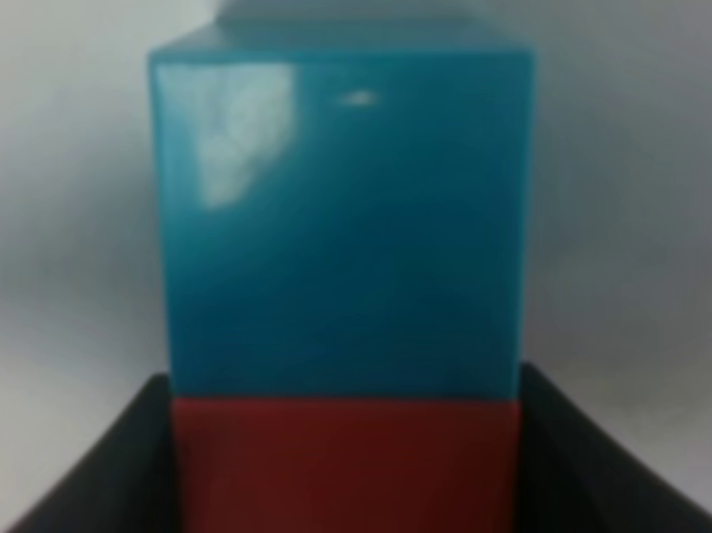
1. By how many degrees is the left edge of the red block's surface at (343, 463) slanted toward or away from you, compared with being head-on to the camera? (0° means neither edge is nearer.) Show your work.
Normal (right, down, forward): x=0.03, y=0.44, z=-0.90
Result: 1° toward
